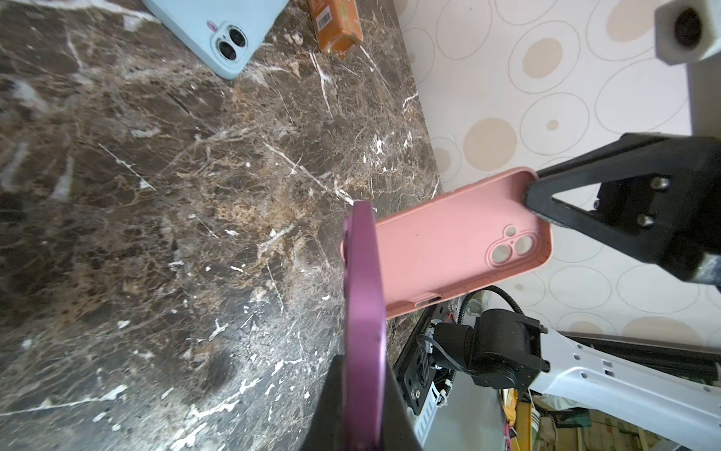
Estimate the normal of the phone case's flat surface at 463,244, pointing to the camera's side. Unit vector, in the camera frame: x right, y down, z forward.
x=-0.01, y=0.37, z=-0.93

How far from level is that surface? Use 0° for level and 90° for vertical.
58 deg.

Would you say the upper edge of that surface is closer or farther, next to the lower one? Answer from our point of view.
Closer.

